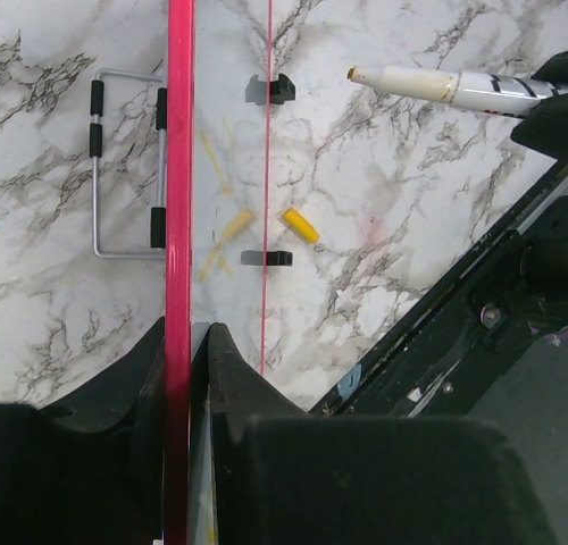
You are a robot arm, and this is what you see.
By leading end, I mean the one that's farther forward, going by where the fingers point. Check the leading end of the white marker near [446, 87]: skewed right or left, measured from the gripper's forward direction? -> left
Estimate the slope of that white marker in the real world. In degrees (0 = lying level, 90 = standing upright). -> 37 degrees
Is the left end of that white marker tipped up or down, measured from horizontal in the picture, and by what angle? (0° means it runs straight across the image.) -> up by 8 degrees
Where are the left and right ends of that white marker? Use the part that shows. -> [348, 73] and [561, 104]
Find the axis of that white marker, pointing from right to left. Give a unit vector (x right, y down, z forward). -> (-0.95, -0.29, 0.15)
